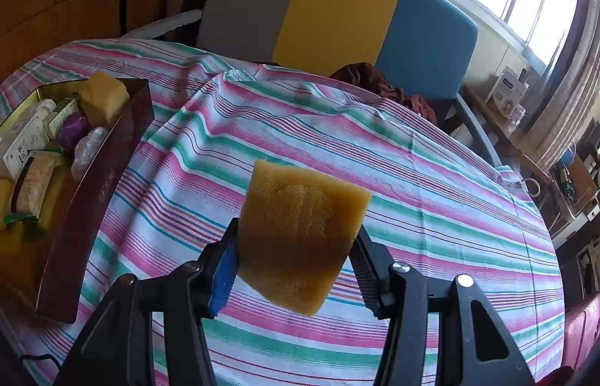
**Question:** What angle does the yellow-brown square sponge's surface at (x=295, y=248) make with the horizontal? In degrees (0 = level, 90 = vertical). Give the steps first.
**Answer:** Normal (right, down, forward): (-0.12, 0.14, -0.98)
Up: (0.27, -0.57, -0.78)
Result: 49 degrees

